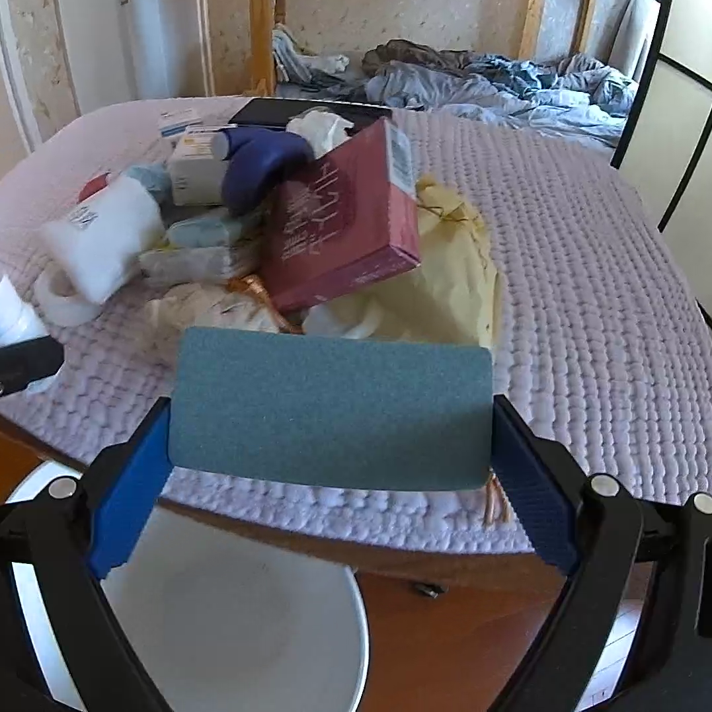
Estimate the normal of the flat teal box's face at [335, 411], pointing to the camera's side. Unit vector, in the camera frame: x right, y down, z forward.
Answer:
(0.05, -0.15, -0.99)
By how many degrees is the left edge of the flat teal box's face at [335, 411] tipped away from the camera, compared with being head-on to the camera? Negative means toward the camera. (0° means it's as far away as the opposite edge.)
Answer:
0
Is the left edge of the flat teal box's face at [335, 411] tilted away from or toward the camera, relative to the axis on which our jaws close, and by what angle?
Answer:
0 degrees
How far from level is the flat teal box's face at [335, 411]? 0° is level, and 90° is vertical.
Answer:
25 degrees
